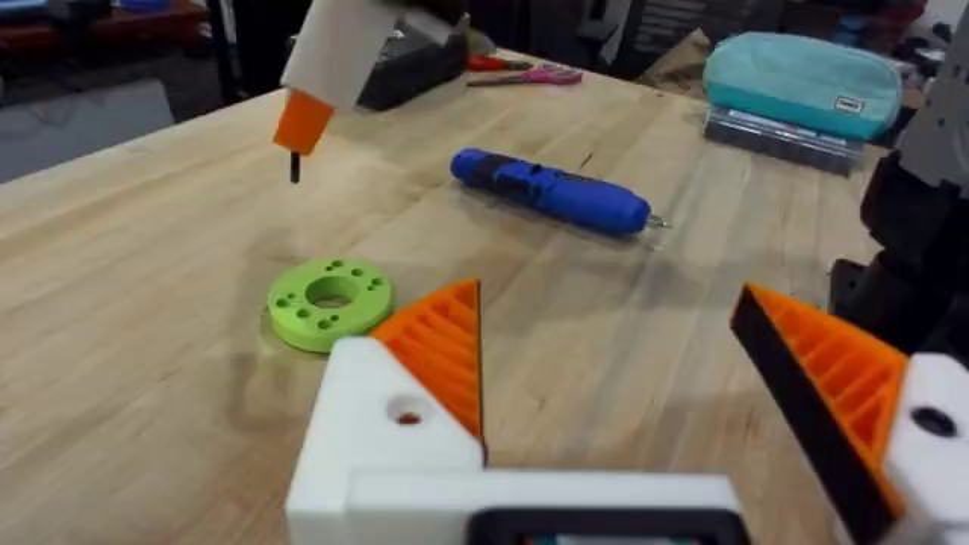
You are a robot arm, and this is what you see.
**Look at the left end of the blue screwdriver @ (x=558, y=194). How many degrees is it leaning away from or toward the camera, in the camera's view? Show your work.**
Ends: left (x=452, y=159); right (x=668, y=229)
Axis, right to left (right, down, forward): (-0.88, -0.34, 0.32)
Result: 15° away from the camera

